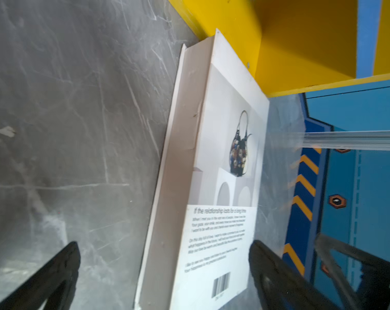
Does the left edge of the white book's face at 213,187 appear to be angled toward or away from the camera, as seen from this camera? Toward the camera.
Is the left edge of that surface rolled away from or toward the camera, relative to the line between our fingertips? Toward the camera.
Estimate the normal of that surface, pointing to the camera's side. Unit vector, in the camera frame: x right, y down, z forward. (0.78, 0.06, -0.62)
